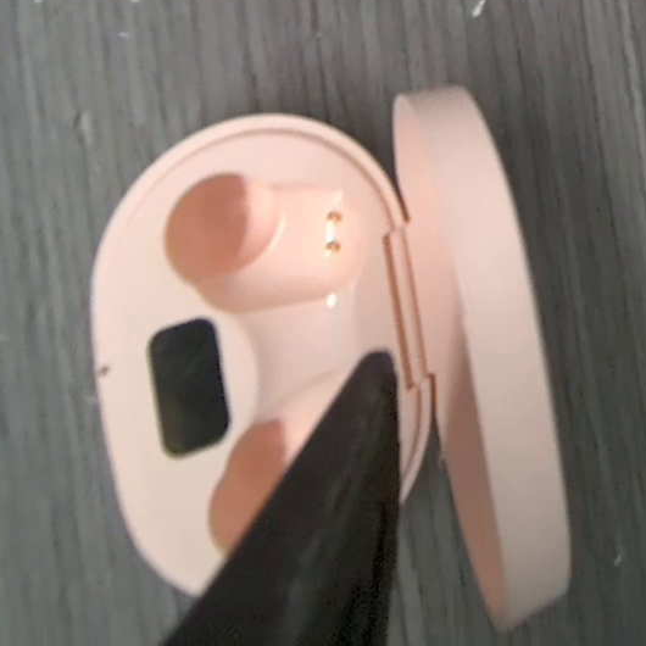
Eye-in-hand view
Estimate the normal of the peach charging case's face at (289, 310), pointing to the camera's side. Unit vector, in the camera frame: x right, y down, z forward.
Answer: (0.09, 0.27, -0.96)
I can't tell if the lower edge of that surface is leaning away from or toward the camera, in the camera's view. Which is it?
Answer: Away.
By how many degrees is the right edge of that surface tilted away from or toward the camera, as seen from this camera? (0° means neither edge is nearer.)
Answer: 3° away.
